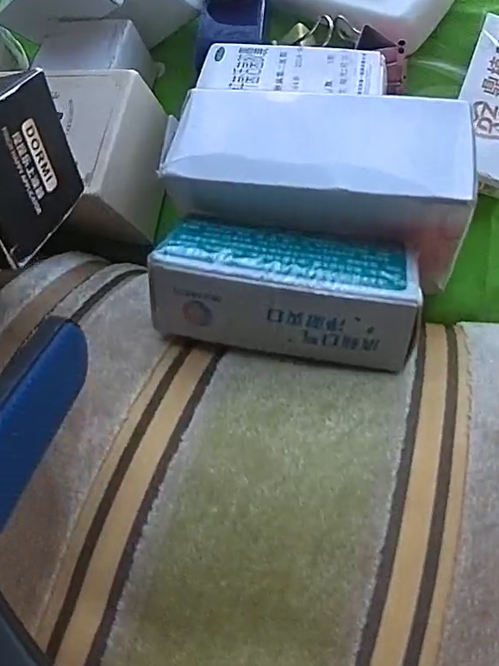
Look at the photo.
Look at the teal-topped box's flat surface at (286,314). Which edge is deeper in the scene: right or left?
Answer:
the left edge
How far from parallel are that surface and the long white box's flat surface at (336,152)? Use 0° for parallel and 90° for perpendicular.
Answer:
44°
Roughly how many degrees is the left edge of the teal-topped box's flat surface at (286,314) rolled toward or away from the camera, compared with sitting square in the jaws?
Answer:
8° away from the camera
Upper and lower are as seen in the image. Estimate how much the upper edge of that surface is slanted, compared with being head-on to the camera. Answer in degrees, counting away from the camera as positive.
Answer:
-33
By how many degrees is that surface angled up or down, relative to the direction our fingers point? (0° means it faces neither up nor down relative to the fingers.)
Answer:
2° down
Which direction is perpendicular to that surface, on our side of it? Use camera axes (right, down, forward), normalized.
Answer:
[-0.23, 0.56, -0.80]
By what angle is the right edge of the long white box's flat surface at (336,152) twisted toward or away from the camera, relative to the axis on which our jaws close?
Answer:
6° toward the camera
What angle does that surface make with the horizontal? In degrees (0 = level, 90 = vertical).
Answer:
2°
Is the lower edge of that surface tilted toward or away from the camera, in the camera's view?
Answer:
toward the camera
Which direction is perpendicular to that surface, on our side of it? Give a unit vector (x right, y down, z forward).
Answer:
[-0.20, -0.16, -0.97]
